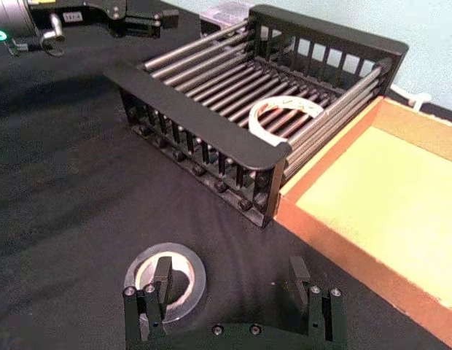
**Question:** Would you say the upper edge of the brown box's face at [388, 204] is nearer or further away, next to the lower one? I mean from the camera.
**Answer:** Further away

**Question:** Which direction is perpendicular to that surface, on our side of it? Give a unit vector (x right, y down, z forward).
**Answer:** (-0.01, -0.68, -0.73)

